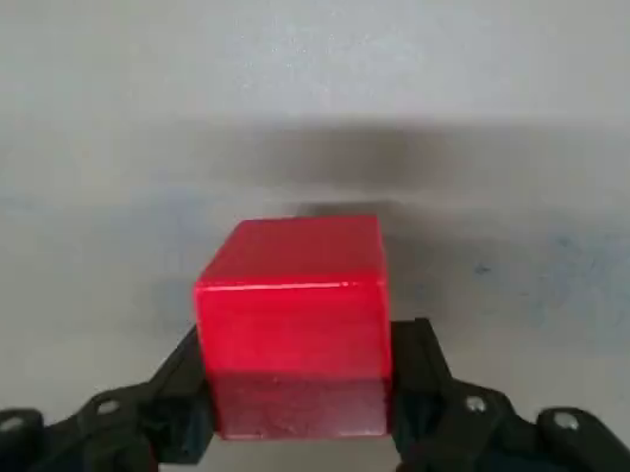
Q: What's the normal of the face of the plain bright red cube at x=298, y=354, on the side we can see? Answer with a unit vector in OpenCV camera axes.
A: [-0.08, 0.28, -0.96]
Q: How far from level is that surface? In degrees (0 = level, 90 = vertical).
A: 2°
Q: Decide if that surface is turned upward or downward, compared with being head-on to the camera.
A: down
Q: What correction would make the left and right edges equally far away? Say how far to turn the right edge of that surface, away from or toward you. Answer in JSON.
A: {"turn": "away", "degrees": 7}
